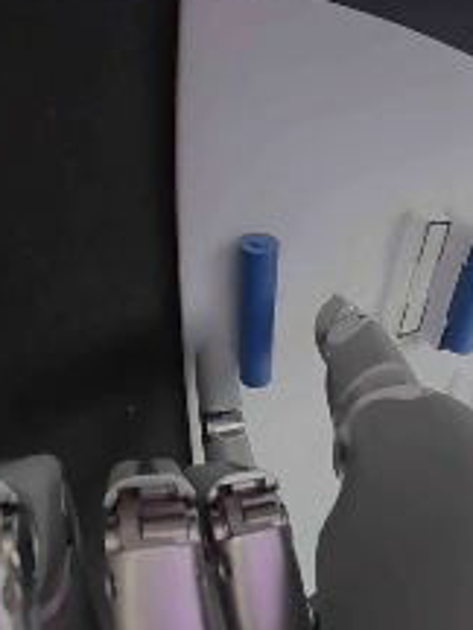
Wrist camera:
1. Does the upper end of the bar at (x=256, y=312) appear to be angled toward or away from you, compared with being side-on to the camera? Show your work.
Ends: upper (x=259, y=234); lower (x=254, y=389)
Axis, lower to upper (right, down, forward): x=0.00, y=-0.86, z=-0.50
Result: toward me
